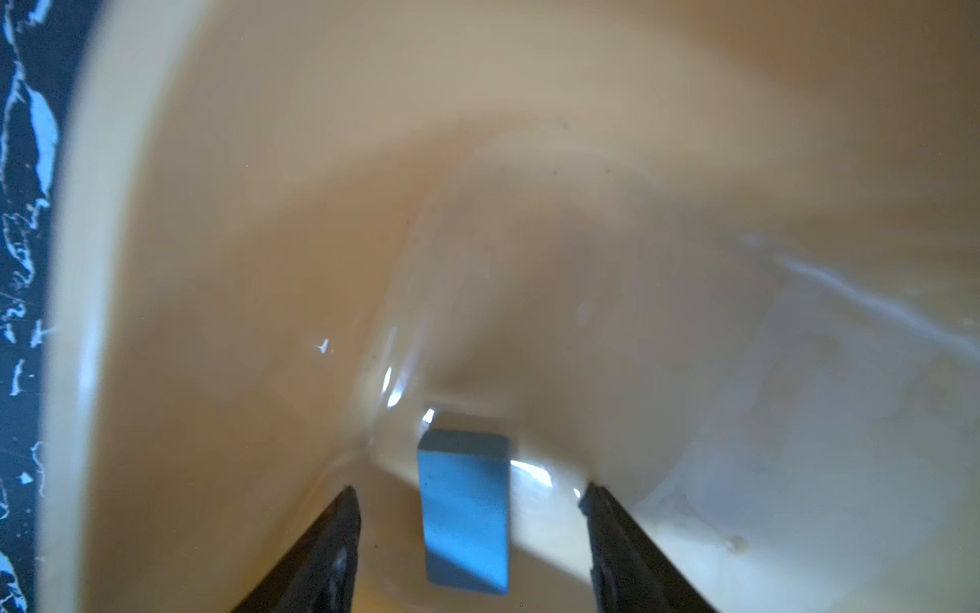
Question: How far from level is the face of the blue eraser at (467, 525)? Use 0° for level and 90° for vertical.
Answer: 1 degree

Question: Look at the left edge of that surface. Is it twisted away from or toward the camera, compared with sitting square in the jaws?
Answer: away

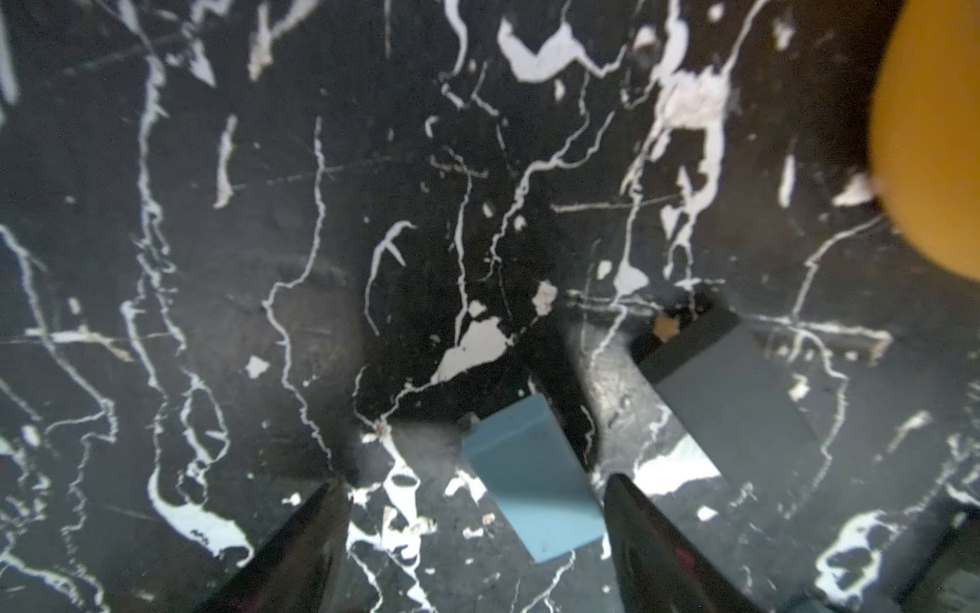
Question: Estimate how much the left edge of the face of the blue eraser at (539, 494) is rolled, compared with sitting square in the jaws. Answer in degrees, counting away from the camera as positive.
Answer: -1

